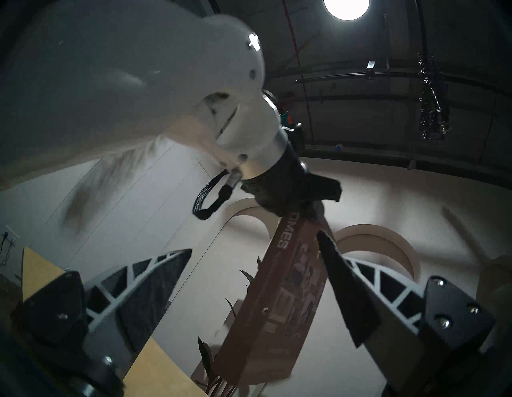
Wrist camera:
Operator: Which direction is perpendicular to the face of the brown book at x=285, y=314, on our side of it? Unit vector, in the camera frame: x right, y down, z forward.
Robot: x=0.75, y=0.07, z=-0.66
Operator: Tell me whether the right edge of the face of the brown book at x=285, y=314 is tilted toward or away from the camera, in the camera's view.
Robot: away
